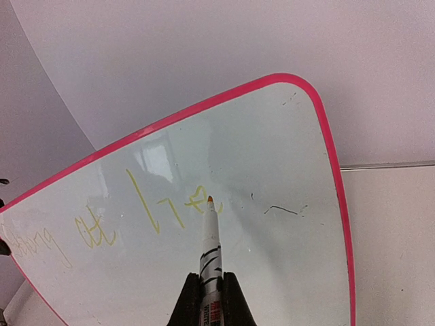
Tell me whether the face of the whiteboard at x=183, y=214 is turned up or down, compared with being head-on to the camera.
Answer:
Down.
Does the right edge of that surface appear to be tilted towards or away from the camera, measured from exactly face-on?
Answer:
Towards the camera.
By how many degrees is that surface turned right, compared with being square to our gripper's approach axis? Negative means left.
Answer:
-8
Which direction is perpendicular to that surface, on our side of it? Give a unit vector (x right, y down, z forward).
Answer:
(-0.12, 0.31, -0.94)
